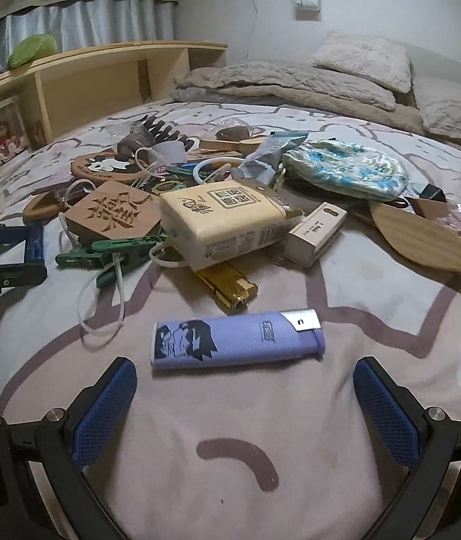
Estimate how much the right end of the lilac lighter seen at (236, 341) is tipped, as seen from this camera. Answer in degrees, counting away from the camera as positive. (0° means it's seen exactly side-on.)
0
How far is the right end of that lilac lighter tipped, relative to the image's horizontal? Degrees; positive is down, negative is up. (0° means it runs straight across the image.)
-6
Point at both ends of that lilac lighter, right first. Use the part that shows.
(323, 329) and (149, 348)
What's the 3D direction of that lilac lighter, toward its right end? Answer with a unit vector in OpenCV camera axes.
(0.99, -0.10, 0.00)
